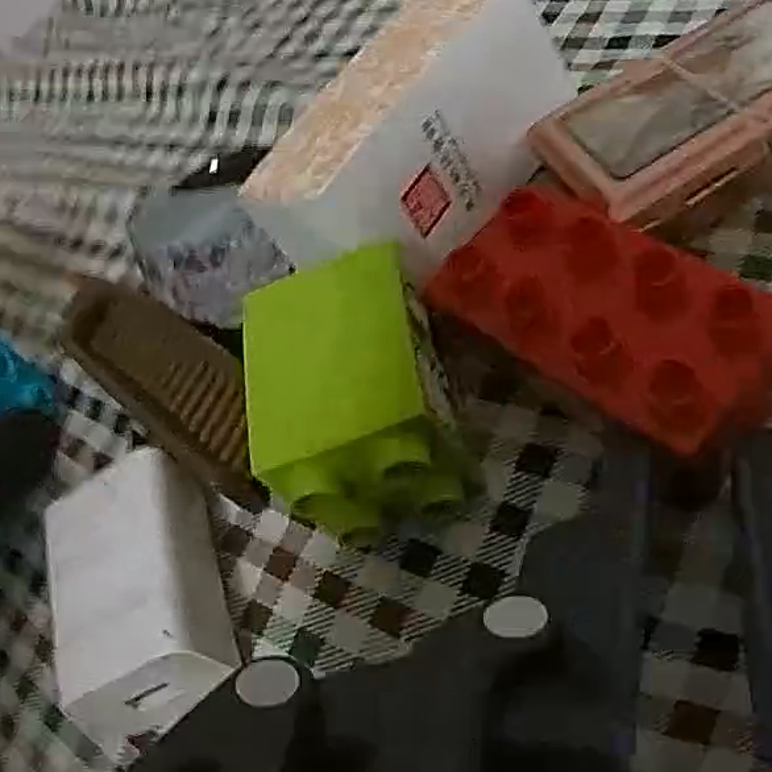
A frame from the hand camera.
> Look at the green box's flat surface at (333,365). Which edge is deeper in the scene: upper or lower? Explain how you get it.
Normal (right, down, forward): [-0.44, -0.45, -0.77]
Result: the upper edge
